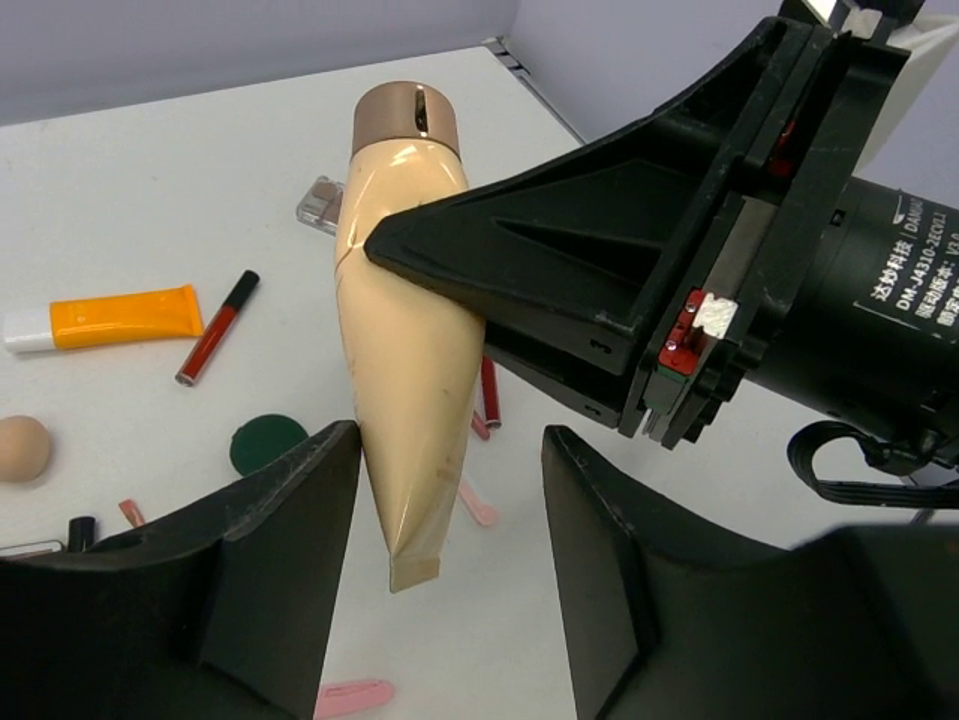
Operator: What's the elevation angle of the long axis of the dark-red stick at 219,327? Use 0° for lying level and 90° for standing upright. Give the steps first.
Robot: Ends: upper 254,272; lower 182,383
Axis, lower to upper (right, down, forward): x=0.26, y=-0.80, z=0.55
Up: x=0.28, y=-0.52, z=-0.81
Result: 2 degrees
